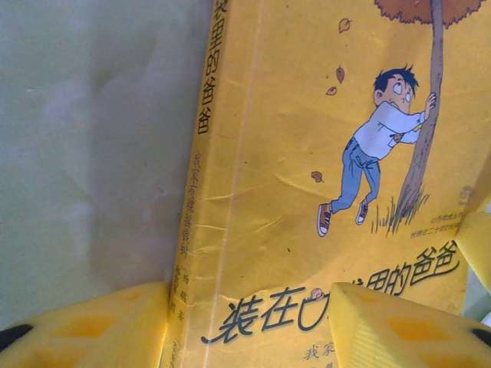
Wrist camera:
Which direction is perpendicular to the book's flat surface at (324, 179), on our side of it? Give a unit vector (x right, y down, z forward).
x=0.44, y=0.22, z=-0.87

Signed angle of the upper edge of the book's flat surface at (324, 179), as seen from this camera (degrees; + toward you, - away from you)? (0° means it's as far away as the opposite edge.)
16

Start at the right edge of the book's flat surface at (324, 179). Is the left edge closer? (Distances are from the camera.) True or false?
true

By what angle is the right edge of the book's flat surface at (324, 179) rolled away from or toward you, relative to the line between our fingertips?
away by 27°

